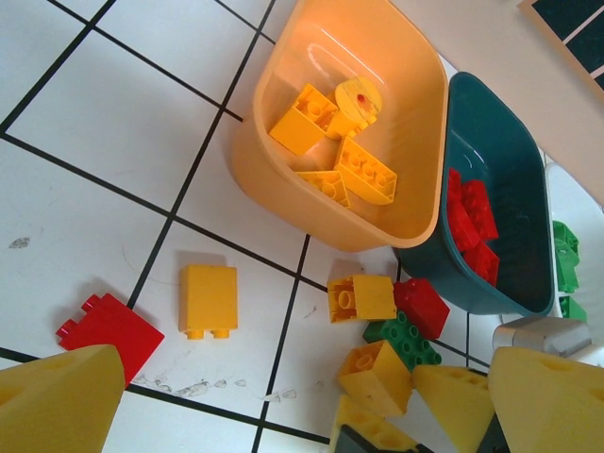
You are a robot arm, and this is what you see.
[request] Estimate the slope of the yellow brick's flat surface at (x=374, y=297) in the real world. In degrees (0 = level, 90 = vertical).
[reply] 0°
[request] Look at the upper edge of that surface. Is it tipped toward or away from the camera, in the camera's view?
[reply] Away
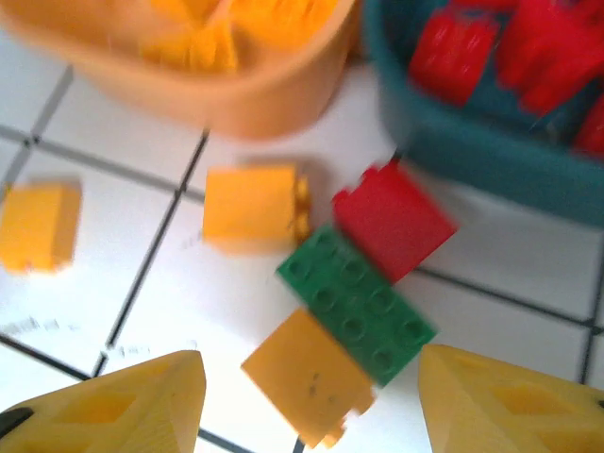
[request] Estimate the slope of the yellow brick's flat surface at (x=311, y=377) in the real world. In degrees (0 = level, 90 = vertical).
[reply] 2°
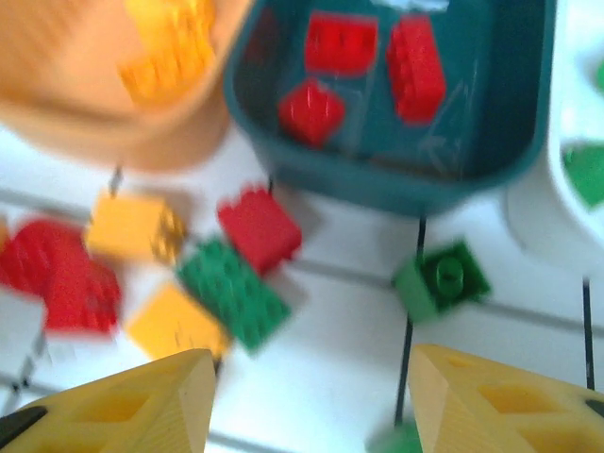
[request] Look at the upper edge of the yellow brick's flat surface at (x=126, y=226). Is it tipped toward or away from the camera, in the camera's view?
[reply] Away
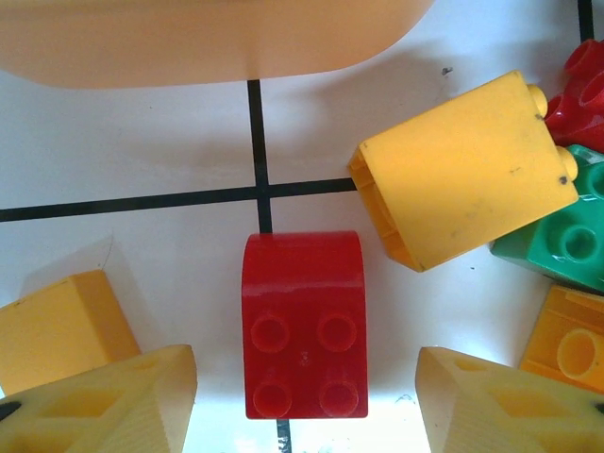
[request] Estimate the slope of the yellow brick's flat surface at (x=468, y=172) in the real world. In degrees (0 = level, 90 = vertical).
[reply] 0°
